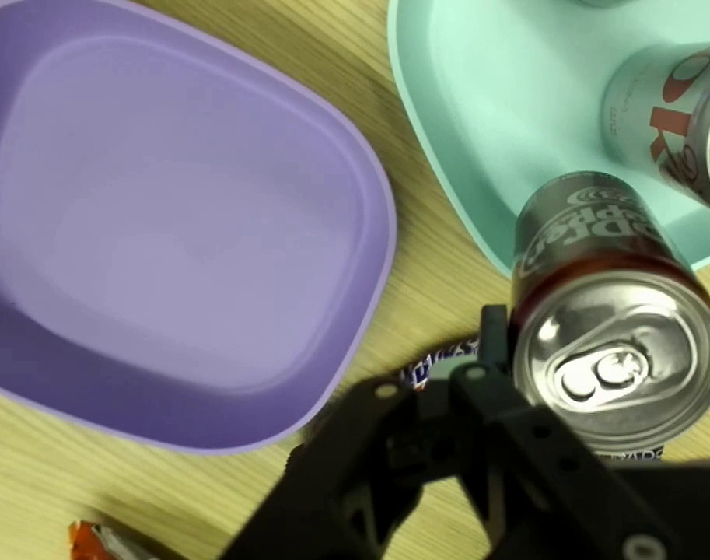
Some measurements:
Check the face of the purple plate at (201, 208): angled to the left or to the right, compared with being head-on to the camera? left
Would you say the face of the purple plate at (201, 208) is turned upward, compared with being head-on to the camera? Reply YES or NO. NO
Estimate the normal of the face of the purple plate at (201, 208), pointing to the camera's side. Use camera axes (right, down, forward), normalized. (-0.12, 0.34, -0.93)
